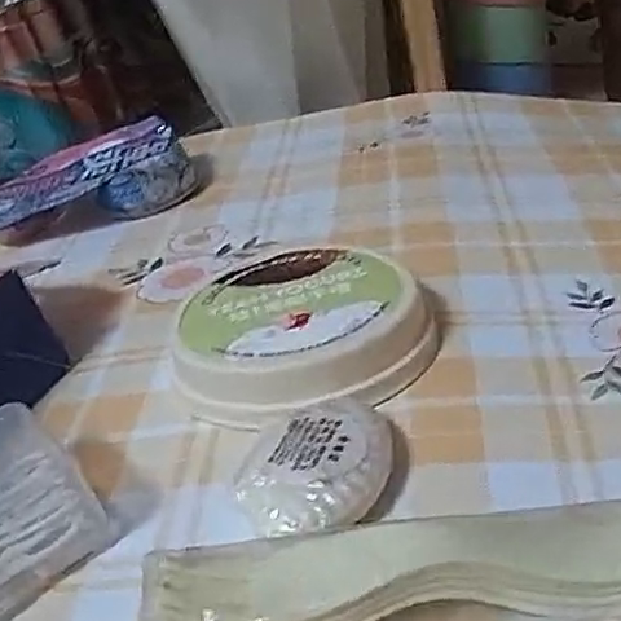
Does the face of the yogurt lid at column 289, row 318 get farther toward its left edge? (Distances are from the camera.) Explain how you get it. Normal (right, down, forward): [-0.19, -0.84, -0.50]
Result: yes
